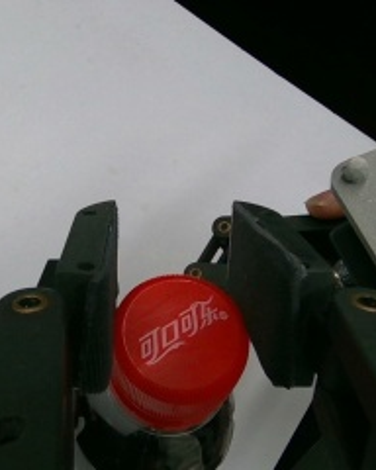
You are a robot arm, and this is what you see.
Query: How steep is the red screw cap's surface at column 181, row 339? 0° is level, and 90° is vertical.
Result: 8 degrees
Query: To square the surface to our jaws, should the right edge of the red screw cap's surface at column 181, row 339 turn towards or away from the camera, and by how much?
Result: turn it towards the camera by 7 degrees
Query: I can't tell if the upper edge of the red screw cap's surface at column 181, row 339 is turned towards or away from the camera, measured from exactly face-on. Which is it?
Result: away
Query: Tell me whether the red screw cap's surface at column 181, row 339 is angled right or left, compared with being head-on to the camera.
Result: right
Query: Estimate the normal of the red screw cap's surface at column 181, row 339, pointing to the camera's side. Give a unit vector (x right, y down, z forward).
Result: (0.21, -0.55, -0.81)
